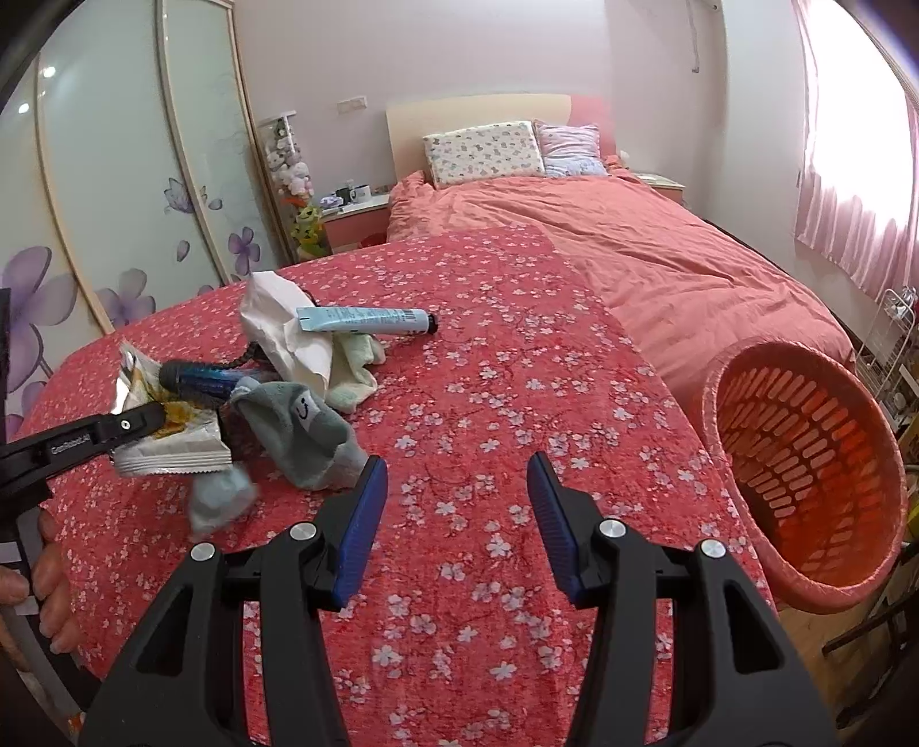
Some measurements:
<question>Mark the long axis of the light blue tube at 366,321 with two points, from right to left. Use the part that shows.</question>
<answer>437,324 and 295,319</answer>
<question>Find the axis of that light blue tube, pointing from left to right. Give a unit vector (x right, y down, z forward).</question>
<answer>x=0.84, y=-0.02, z=0.54</answer>
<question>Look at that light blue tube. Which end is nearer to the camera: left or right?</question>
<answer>The left end.</answer>
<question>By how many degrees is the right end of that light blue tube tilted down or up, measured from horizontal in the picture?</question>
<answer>2° down.</answer>
